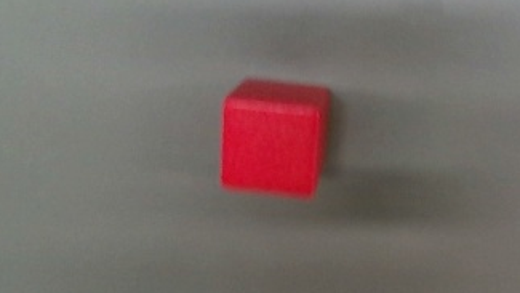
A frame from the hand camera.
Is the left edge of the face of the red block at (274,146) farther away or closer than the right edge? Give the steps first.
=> Normal (right, down, forward): [-0.19, 0.31, -0.93]
Result: Farther away.
